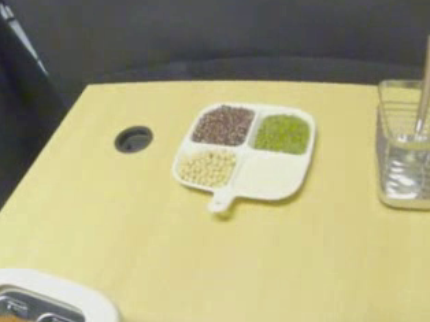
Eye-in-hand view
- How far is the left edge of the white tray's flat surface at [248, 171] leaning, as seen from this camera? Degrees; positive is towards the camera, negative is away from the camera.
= -5
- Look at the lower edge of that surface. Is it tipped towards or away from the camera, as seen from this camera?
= towards
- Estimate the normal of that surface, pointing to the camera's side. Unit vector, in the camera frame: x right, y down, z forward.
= x=-0.13, y=-0.68, z=-0.72
